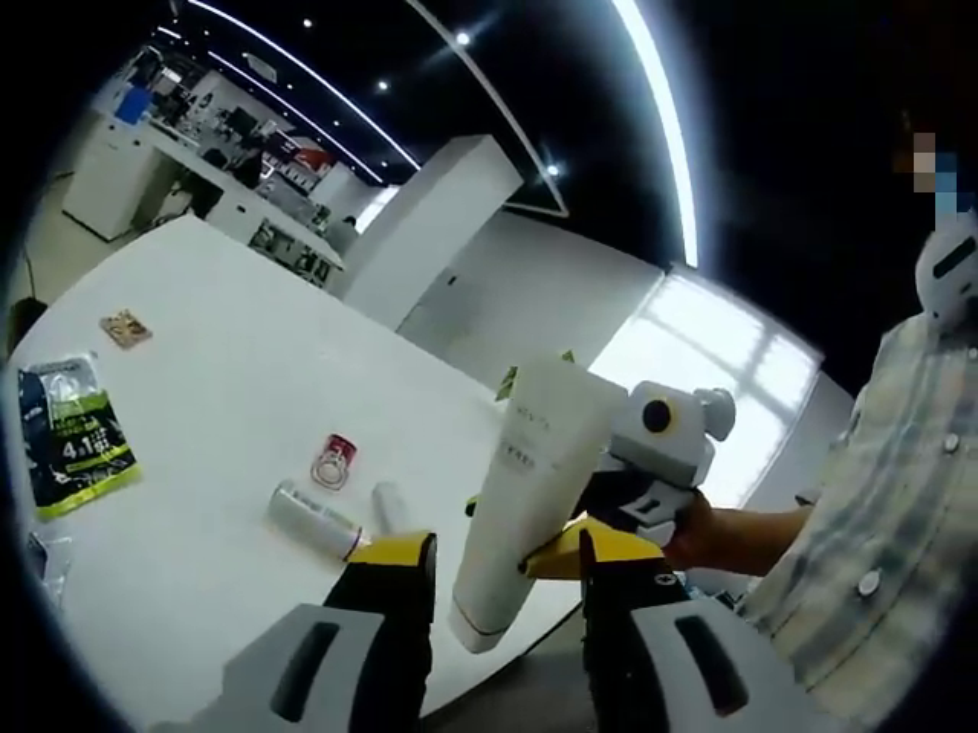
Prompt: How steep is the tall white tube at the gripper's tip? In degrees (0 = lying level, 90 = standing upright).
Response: 69°

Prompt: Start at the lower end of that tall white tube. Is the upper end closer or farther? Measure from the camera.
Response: closer

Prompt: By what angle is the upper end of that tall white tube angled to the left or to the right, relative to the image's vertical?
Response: 23° right

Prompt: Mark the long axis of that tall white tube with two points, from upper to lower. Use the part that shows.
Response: (578, 366) and (457, 646)

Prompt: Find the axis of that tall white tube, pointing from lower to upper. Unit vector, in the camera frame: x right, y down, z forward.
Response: (0.30, -0.94, -0.15)

